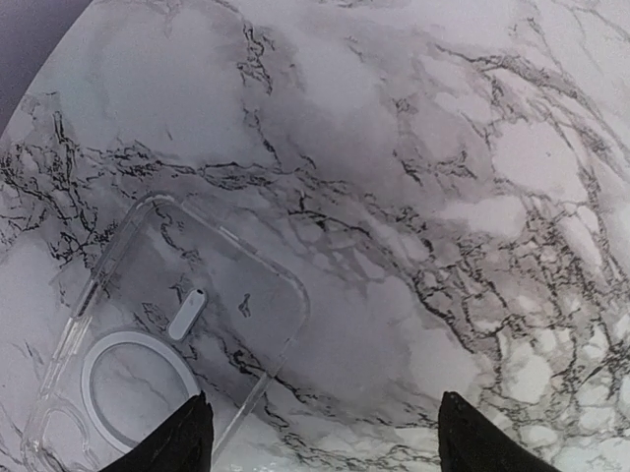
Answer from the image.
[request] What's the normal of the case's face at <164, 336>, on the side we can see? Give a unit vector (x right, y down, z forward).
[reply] [0.02, -0.15, -0.99]
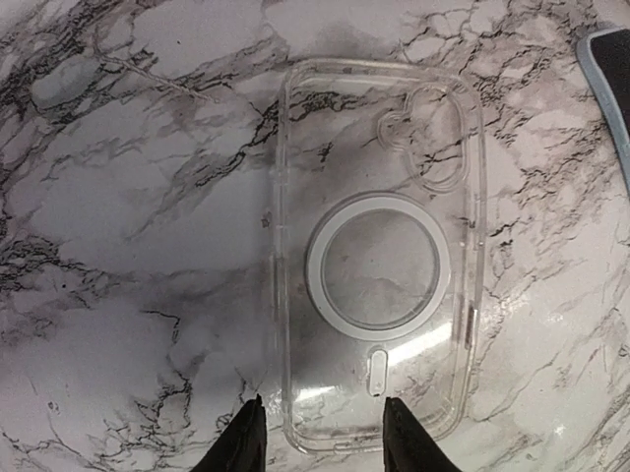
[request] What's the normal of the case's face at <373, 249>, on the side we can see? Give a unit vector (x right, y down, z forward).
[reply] [0.07, 0.05, -1.00]
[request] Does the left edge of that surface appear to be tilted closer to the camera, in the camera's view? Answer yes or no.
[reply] yes
